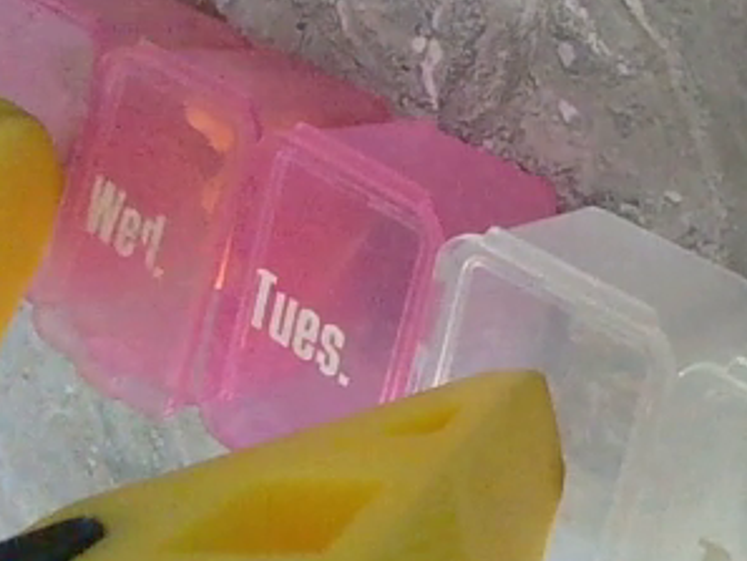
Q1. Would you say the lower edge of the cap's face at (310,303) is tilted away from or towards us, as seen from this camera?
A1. Away

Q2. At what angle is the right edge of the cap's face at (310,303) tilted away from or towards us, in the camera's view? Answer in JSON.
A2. {"direction": "towards", "degrees": 48}

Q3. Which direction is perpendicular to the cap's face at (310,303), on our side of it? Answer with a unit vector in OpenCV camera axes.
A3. (-0.70, 0.15, -0.70)

